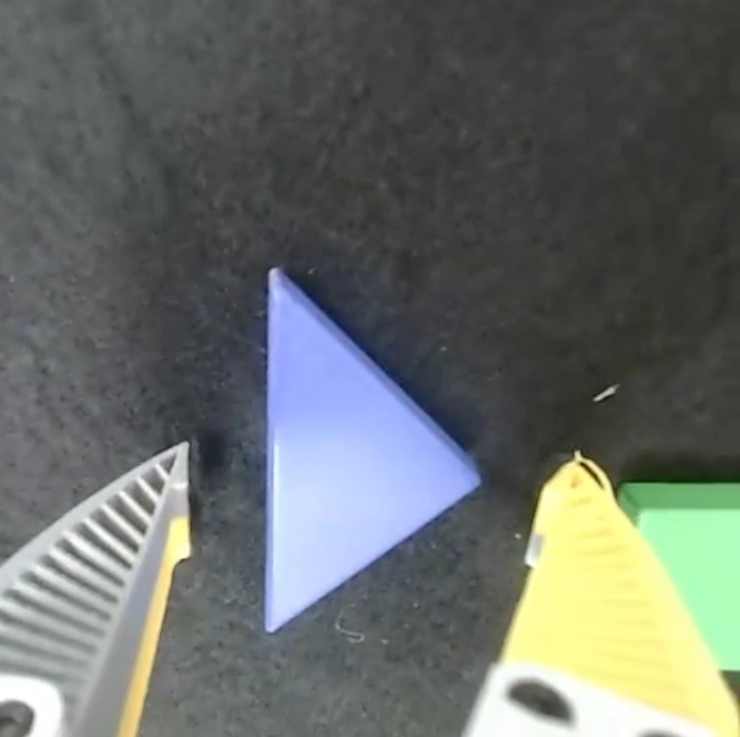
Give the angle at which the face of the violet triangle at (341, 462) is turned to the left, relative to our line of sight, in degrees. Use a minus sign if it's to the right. -6
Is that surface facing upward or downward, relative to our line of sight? down
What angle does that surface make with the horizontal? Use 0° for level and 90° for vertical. 1 degree
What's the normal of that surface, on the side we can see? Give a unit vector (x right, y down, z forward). (0.13, 0.38, -0.92)
